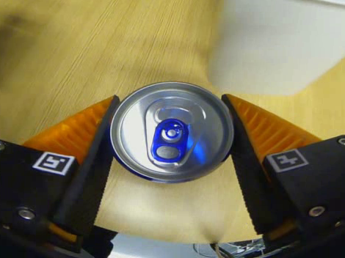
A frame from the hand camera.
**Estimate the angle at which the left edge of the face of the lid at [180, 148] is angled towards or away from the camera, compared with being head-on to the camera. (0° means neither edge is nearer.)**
towards the camera by 4 deg

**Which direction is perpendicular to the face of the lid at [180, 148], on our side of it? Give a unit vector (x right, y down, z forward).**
x=0.04, y=-0.07, z=-1.00

